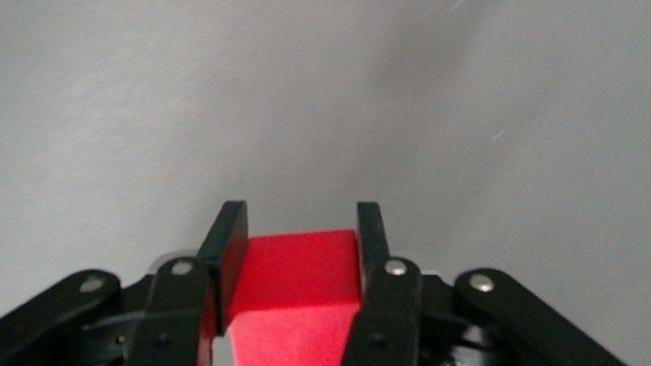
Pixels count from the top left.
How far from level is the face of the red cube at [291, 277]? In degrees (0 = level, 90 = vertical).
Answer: 85 degrees
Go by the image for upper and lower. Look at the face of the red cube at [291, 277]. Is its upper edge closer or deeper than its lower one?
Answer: deeper
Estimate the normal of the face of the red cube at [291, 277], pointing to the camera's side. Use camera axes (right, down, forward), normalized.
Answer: (-0.05, -0.82, -0.57)
